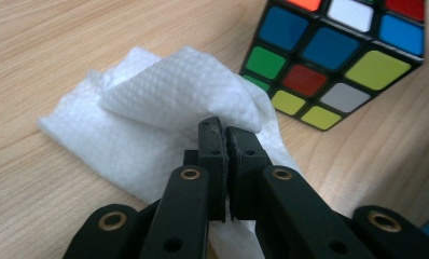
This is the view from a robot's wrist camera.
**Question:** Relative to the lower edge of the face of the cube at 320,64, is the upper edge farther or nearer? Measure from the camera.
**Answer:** Nearer.

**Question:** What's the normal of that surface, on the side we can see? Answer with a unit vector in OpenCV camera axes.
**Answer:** [-0.36, 0.80, -0.47]

